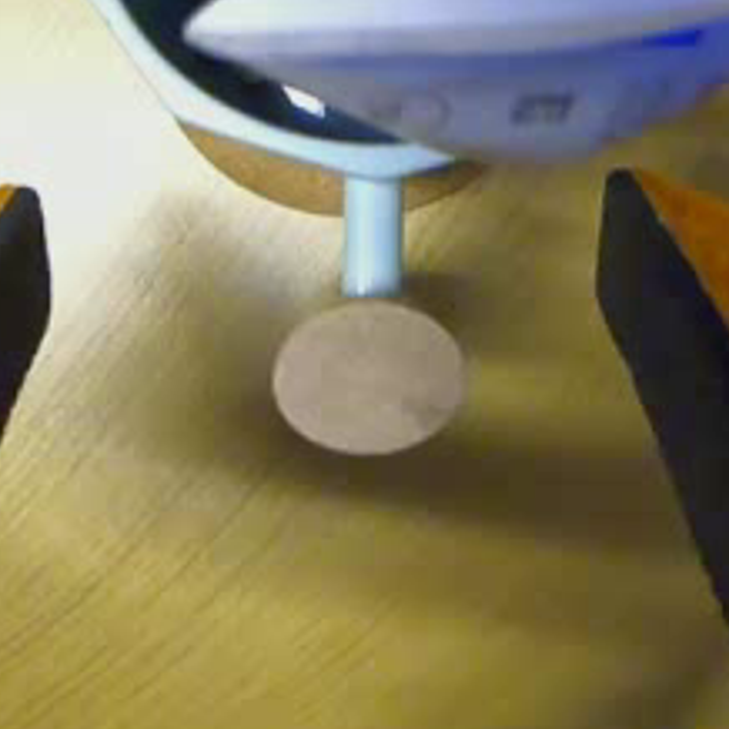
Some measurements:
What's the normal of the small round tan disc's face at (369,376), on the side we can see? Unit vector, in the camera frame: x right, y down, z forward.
x=0.00, y=0.18, z=-0.98
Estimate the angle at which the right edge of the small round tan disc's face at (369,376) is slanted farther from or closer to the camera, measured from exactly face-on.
0 deg
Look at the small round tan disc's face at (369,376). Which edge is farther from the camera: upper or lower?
the lower edge
